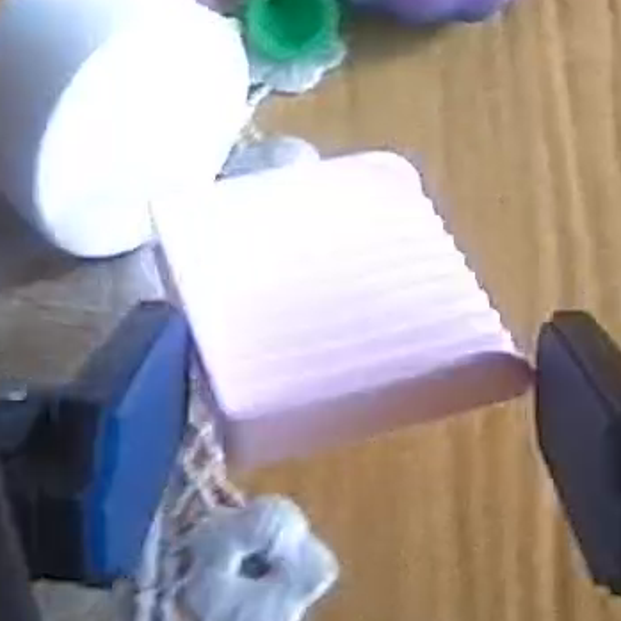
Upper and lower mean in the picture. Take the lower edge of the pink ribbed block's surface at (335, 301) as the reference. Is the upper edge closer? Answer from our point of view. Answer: nope
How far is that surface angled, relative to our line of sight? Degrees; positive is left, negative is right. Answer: 11
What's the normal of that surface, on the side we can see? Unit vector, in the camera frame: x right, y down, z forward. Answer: x=-0.14, y=-0.72, z=-0.68
